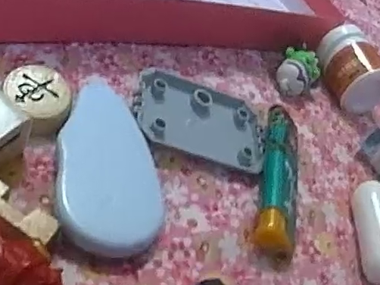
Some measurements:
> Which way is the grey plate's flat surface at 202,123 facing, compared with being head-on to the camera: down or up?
Up.
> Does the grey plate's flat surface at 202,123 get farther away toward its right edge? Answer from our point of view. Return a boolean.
True
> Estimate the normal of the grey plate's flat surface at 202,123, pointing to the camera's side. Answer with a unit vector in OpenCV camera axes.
(0.43, -0.61, -0.67)
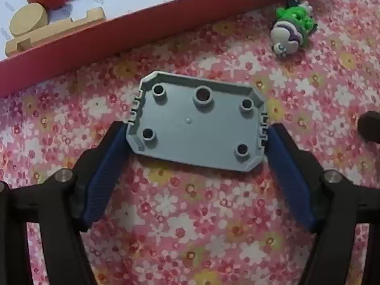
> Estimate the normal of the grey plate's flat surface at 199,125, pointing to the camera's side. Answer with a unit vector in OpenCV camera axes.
(-0.01, -0.22, -0.98)
